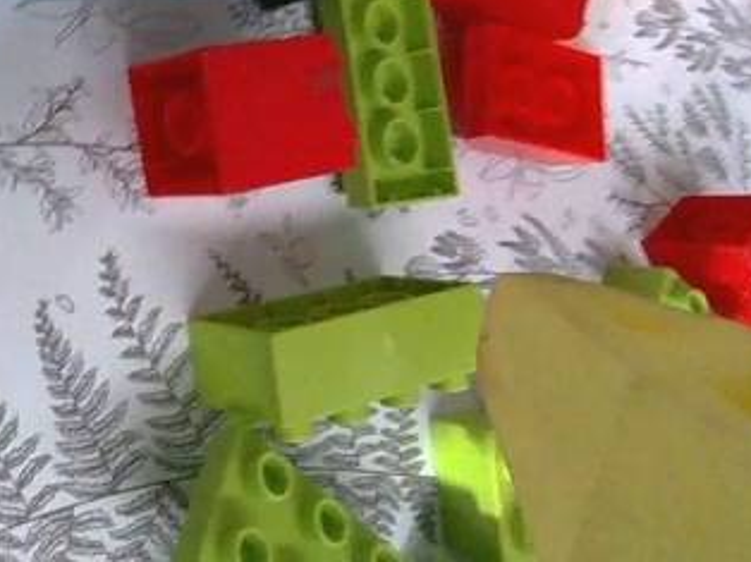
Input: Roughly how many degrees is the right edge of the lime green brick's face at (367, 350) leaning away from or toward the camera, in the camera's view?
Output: Away from the camera by 43 deg
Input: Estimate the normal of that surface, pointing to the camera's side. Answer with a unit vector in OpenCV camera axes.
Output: (0.69, 0.02, -0.72)
